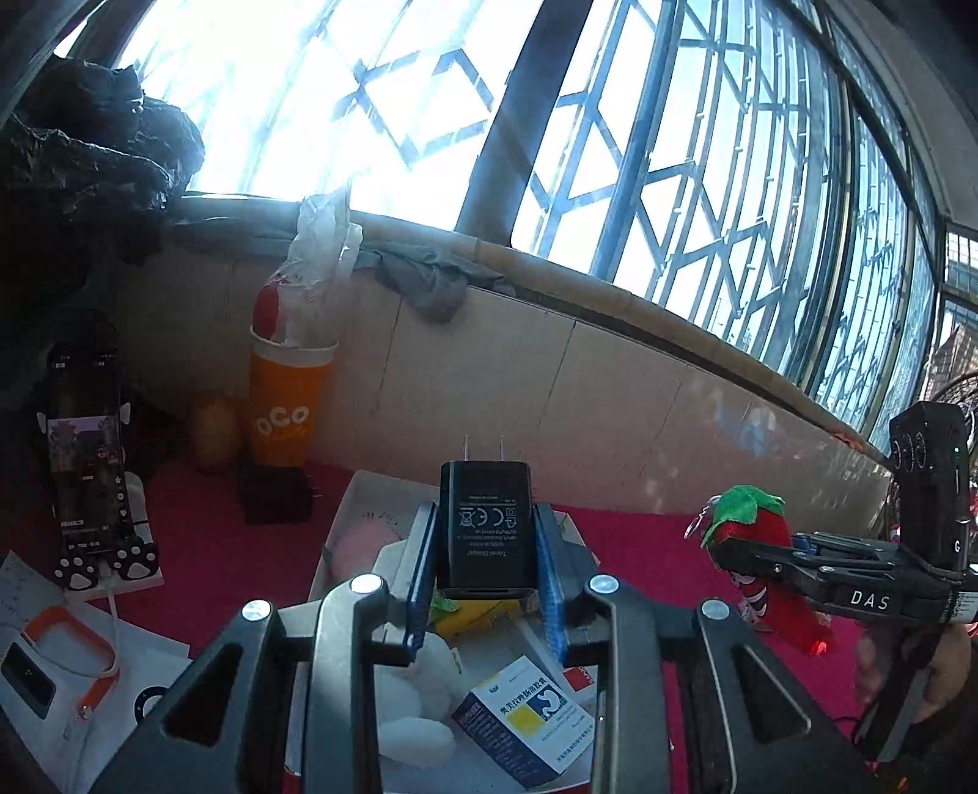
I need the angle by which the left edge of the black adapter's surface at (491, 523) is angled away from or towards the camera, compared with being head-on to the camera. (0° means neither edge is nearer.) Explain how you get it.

Normal (right, down, forward): [0.09, -0.58, -0.81]
Result: Towards by 6 degrees

